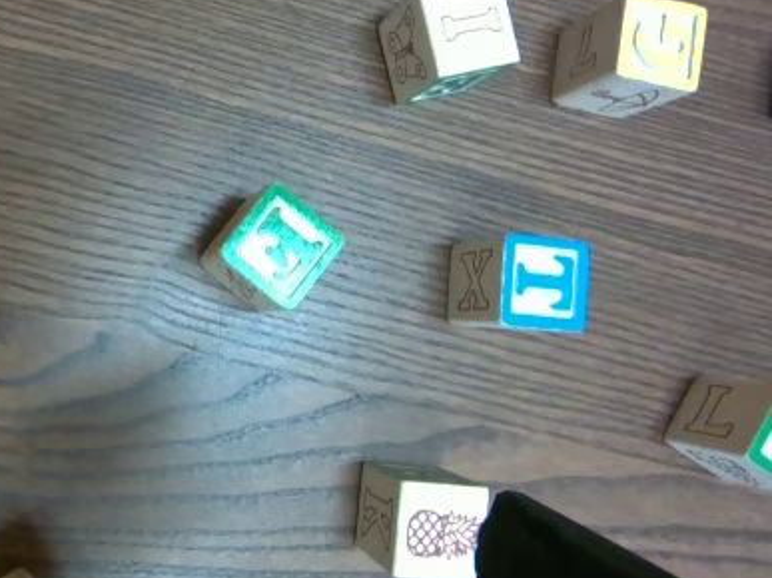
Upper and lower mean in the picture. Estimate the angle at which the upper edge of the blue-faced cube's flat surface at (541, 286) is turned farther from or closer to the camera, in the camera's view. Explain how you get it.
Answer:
Normal (right, down, forward): (0.44, -0.06, -0.89)
Result: 5° farther
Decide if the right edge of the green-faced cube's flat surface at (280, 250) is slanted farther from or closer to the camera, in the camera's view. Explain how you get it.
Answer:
Normal (right, down, forward): (0.42, -0.05, -0.91)
Result: farther
